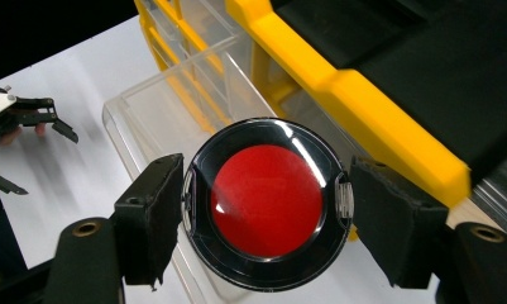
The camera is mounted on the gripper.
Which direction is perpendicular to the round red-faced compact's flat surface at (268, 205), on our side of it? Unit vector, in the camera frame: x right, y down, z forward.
x=0.02, y=-0.18, z=-0.98
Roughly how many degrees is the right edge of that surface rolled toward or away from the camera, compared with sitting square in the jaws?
2 deg toward
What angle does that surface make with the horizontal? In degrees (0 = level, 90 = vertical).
13 deg
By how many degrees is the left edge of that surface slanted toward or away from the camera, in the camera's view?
4 deg toward
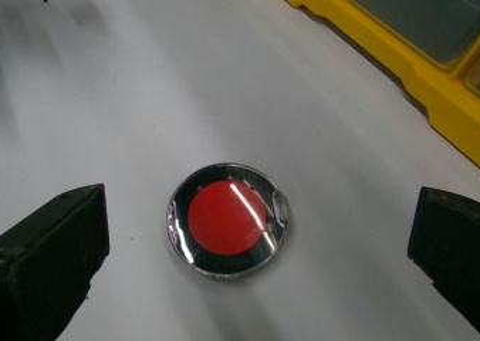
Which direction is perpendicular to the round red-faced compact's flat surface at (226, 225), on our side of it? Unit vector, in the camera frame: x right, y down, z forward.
x=0.01, y=-0.46, z=-0.89
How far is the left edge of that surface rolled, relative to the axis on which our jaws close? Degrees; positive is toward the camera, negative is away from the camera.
-2
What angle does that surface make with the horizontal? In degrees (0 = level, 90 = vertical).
2 deg
